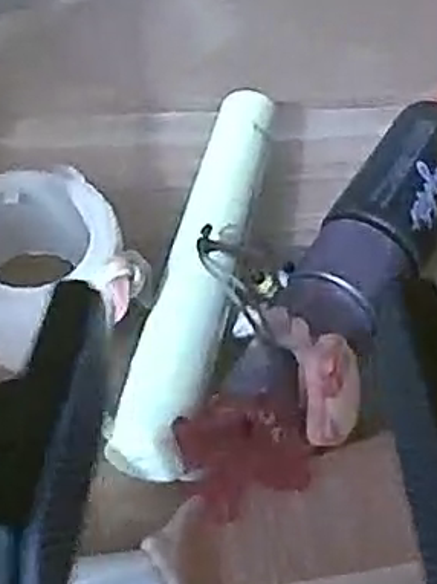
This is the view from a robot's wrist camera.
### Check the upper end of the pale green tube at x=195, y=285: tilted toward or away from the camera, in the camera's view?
Away

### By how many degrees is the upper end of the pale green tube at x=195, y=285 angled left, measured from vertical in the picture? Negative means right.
-18

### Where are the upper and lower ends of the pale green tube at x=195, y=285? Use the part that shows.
x=258, y=90 and x=131, y=479

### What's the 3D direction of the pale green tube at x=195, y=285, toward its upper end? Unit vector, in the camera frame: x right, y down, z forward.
[0.23, -0.76, 0.61]

